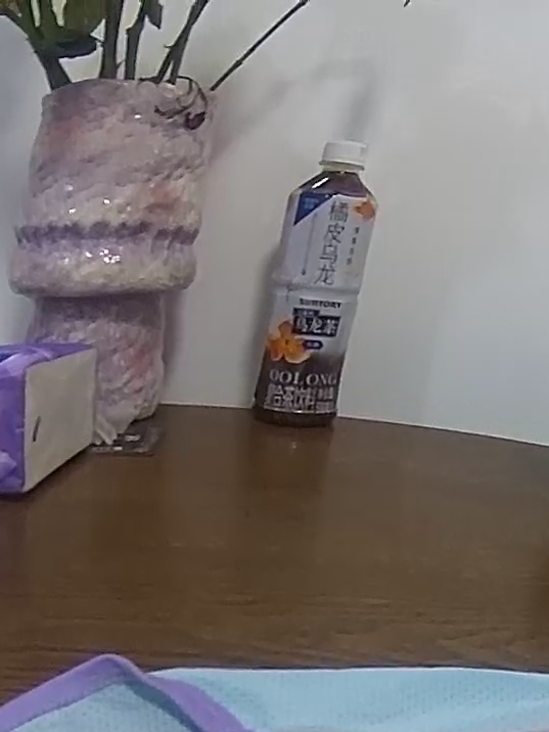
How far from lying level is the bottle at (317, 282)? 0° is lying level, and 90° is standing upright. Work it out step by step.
Ends: upper (349, 141); lower (291, 425)
Axis, lower to upper (right, down, forward): x=0.12, y=-0.98, z=-0.15
Up: x=0.11, y=-0.98, z=-0.16
Result: 89 deg

